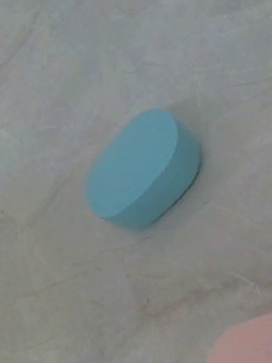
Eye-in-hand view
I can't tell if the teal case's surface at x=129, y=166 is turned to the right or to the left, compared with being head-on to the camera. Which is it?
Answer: left
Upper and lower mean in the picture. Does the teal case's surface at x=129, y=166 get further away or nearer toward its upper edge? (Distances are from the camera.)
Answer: further away
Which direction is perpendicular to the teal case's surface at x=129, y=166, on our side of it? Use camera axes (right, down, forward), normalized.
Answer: (-0.63, -0.40, -0.67)
